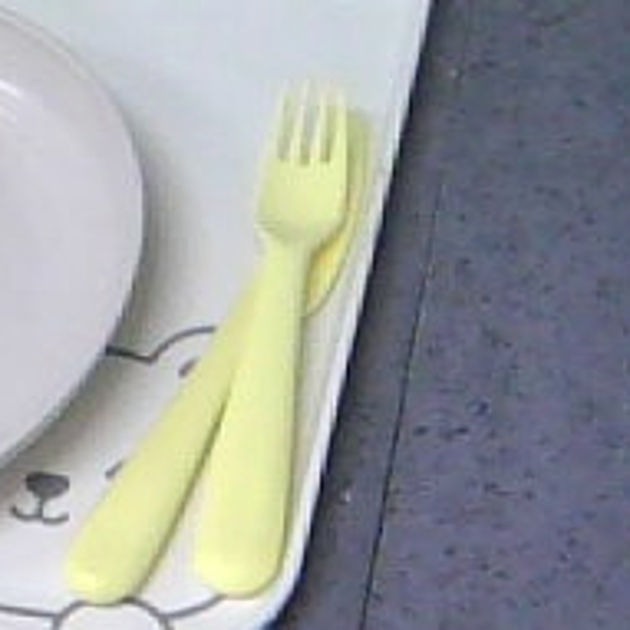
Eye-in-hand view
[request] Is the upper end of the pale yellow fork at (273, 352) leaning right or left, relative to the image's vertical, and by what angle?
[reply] Right by 10°.
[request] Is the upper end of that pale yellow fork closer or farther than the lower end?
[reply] Farther.
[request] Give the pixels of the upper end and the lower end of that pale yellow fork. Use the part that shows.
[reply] (319, 87) and (230, 595)
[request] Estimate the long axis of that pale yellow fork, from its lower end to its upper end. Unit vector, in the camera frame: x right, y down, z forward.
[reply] x=0.11, y=-0.77, z=0.63
